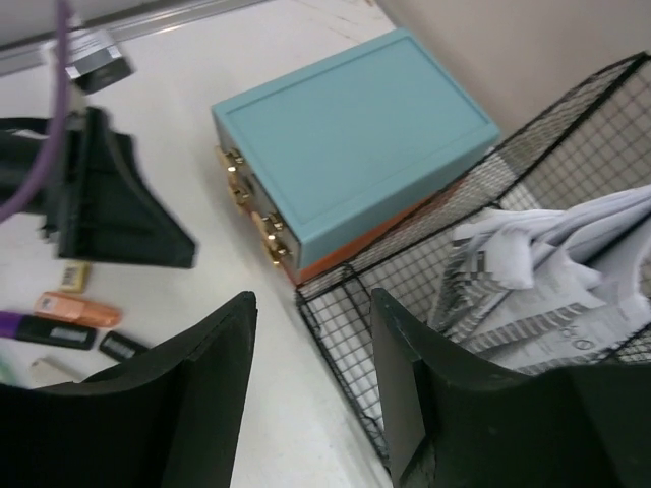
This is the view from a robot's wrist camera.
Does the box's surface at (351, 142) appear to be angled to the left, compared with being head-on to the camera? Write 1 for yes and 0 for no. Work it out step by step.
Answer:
Normal (right, down, forward): [0.09, -0.38, -0.92]
Result: 0
